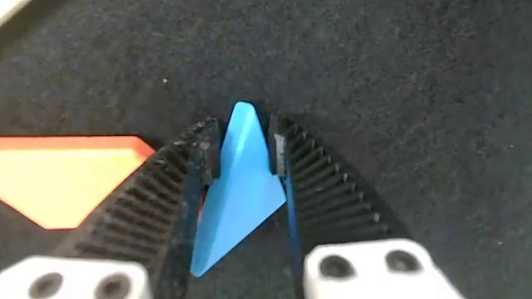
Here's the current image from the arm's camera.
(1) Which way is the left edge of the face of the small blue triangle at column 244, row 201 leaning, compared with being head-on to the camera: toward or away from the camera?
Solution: Toward.
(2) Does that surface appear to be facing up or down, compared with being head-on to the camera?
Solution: Down.
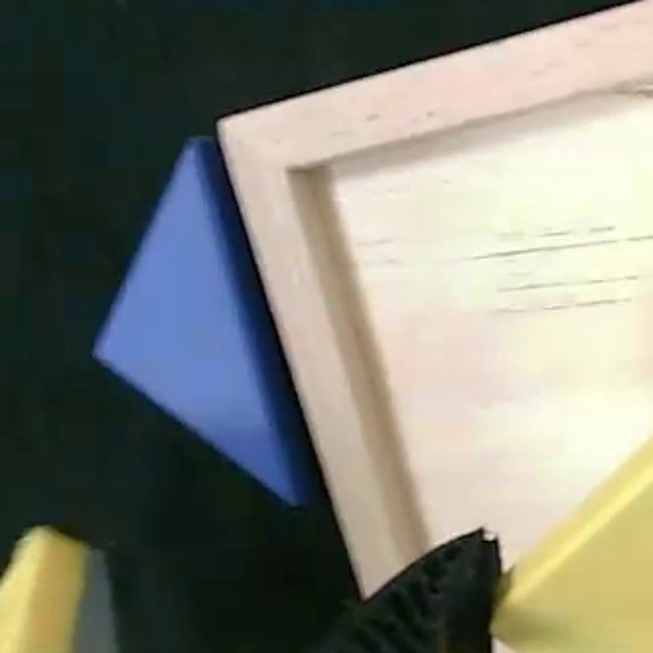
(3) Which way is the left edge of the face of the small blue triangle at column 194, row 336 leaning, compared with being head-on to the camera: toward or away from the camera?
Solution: Away.
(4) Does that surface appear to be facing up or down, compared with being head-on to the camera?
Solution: Down.
